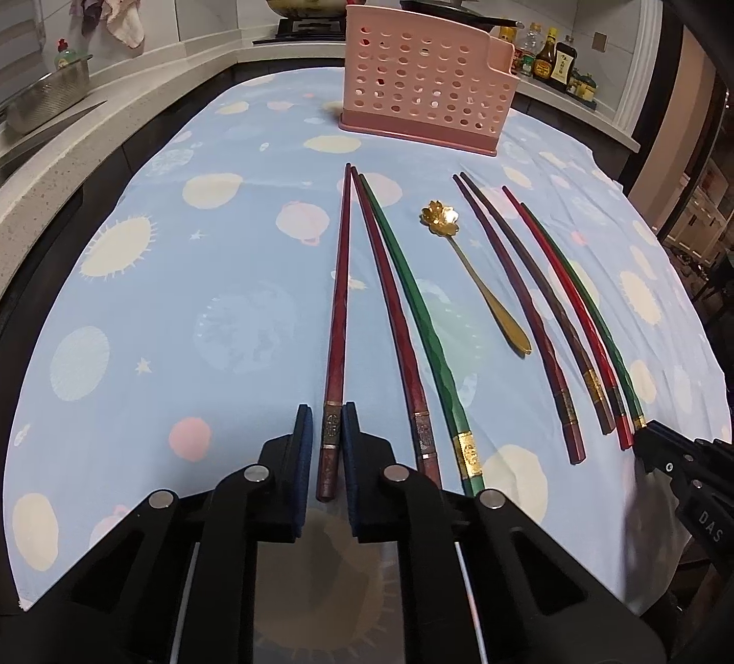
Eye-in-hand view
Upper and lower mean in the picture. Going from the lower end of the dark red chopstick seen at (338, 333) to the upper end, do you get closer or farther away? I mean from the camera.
Farther away.
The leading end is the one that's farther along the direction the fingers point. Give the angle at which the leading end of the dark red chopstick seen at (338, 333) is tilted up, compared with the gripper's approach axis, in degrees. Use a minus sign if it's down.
43
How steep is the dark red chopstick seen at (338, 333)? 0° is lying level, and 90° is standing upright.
0°.
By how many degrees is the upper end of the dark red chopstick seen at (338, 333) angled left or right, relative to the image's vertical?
Right by 4°.
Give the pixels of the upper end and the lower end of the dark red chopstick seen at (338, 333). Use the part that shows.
(348, 164) and (325, 502)
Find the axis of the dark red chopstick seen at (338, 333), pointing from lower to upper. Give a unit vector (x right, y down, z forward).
(0.01, -0.84, 0.54)
